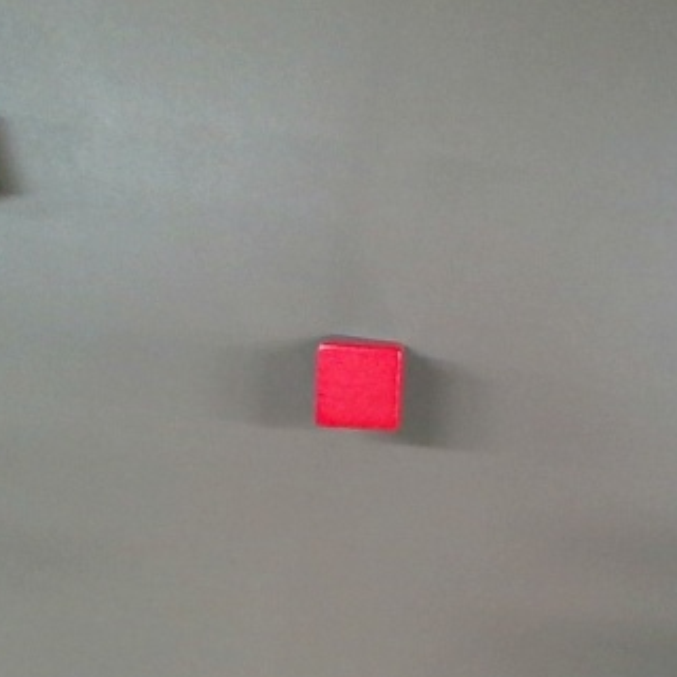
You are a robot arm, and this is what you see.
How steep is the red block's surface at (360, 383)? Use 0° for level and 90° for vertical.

2 degrees

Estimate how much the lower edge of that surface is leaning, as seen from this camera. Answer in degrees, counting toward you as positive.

-8

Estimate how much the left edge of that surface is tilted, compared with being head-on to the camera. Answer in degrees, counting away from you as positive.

3

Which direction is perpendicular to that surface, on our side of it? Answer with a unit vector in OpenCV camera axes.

x=-0.08, y=0.08, z=-0.99

